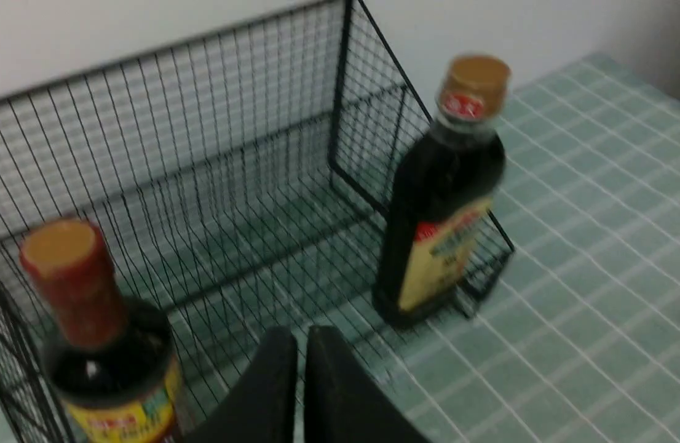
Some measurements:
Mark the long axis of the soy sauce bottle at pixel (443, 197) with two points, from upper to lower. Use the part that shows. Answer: (484, 55) and (405, 330)
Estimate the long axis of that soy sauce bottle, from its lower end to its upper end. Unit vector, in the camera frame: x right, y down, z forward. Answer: [0.06, -0.67, -0.74]
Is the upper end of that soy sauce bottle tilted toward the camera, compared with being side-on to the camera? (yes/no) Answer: yes
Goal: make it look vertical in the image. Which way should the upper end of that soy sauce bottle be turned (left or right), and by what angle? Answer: turn it left by 16°
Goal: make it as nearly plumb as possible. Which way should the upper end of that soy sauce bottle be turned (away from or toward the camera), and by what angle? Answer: turn it away from the camera by 2°
